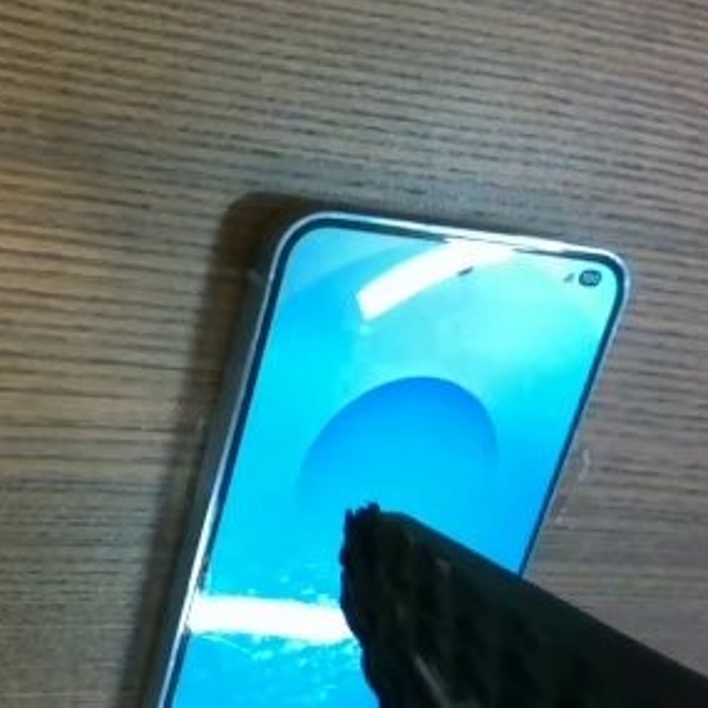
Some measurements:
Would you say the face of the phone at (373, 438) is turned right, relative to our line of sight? yep
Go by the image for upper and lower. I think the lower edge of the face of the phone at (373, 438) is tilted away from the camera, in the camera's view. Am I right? yep
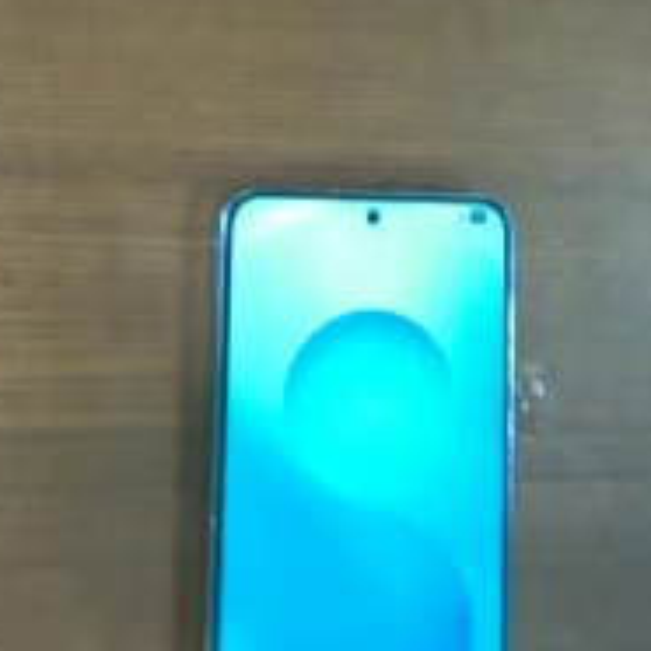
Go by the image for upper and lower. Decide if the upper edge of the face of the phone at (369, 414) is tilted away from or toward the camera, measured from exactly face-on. toward the camera
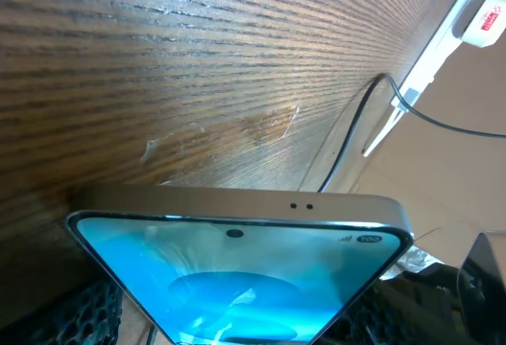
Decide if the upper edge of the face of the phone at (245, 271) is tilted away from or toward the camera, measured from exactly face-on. toward the camera
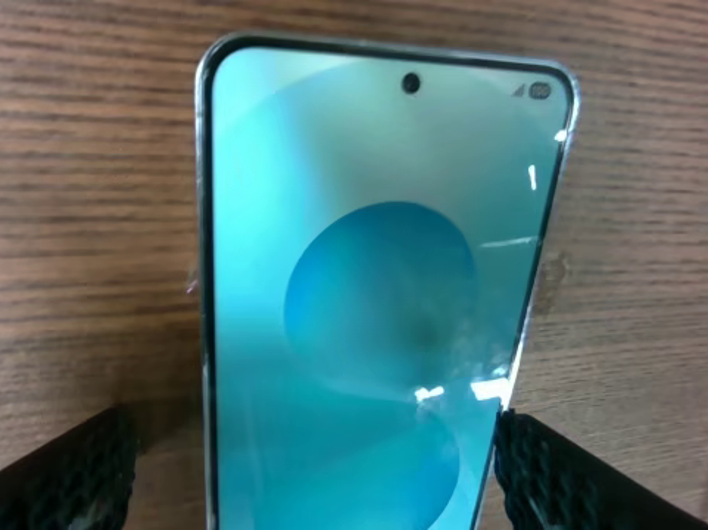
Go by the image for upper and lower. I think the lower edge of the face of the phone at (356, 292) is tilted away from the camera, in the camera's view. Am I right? yep
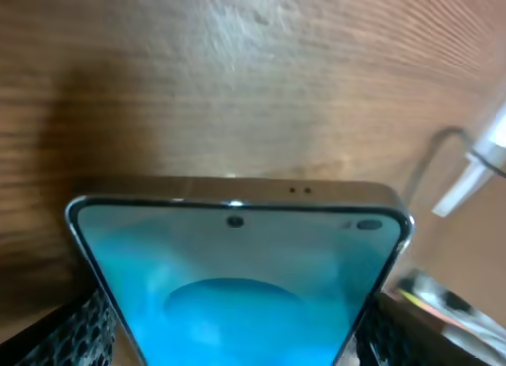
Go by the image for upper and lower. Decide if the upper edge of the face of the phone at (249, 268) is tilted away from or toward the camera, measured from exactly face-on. toward the camera
